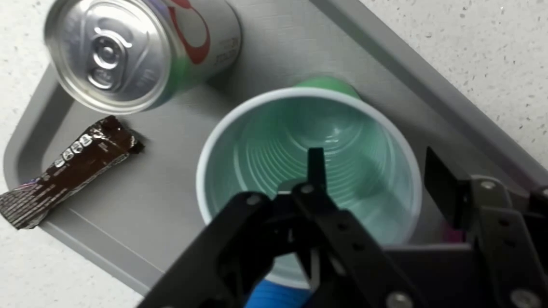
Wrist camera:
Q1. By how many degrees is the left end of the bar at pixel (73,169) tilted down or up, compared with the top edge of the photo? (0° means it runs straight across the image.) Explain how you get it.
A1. Ends: left (7,221); right (128,126)
Result: 38 deg down.

